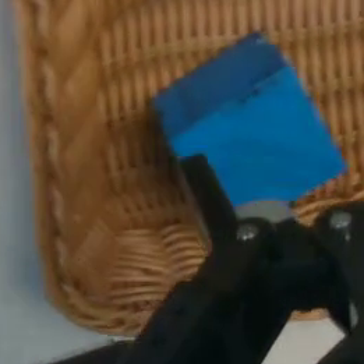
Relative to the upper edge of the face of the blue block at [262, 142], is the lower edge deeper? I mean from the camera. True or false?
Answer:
True.
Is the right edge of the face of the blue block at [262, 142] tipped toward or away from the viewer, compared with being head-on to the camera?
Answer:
Away from the viewer.
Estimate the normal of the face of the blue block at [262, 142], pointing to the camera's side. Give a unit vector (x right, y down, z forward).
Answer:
[0.17, 0.32, -0.93]
